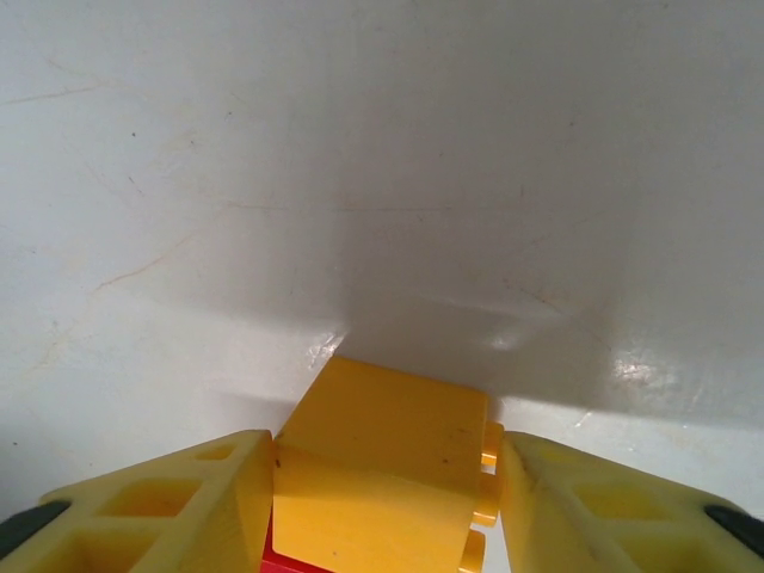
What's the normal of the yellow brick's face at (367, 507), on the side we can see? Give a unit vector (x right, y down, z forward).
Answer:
(-0.25, 0.34, -0.91)
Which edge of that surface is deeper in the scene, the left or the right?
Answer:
The left edge.
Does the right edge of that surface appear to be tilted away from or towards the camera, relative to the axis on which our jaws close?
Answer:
Towards the camera.
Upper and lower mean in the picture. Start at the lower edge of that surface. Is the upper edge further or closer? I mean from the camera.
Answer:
Closer.
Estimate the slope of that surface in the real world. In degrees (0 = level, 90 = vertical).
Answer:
2°.
